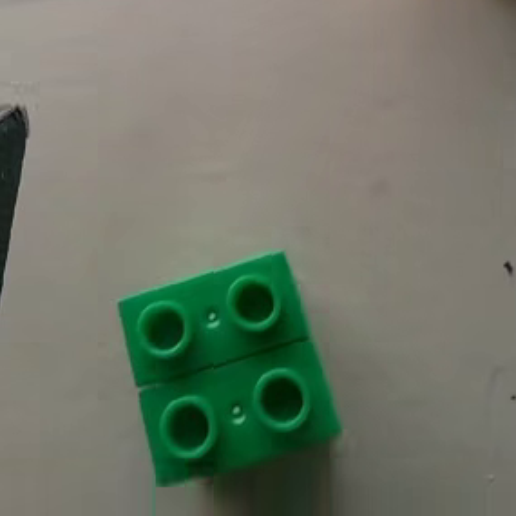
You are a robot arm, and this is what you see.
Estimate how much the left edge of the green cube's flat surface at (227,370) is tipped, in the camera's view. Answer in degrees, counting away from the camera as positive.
6
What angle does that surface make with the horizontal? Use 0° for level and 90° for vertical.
3 degrees
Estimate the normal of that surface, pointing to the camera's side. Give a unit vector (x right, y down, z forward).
x=-0.06, y=-0.25, z=-0.97
